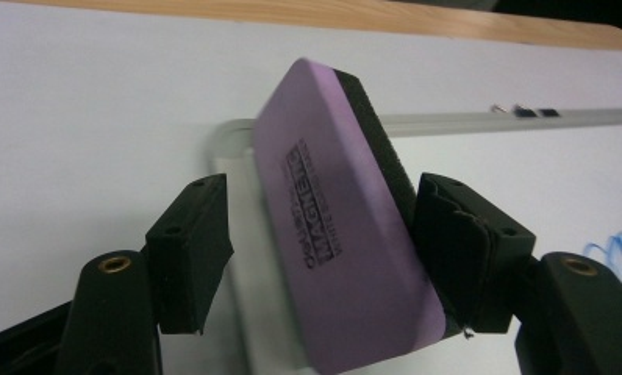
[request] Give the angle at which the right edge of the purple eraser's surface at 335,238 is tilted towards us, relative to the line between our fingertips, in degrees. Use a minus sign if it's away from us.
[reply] 52
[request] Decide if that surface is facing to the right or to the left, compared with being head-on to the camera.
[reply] To the left.
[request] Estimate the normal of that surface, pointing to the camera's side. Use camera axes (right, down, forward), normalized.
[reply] [-0.75, -0.06, -0.66]
